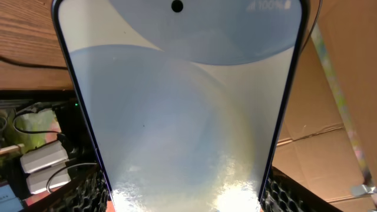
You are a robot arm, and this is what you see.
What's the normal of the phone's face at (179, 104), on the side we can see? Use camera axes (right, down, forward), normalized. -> (-0.02, 0.44, -0.90)
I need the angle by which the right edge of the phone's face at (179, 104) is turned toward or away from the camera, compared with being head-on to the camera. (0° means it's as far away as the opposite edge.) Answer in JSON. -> {"direction": "toward", "degrees": 4}
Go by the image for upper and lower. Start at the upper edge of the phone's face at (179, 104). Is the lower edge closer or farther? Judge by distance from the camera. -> farther
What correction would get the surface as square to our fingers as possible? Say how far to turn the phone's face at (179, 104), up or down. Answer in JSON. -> {"turn": "none", "degrees": 0}
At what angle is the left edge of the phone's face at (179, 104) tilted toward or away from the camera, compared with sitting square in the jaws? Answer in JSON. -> {"direction": "away", "degrees": 1}
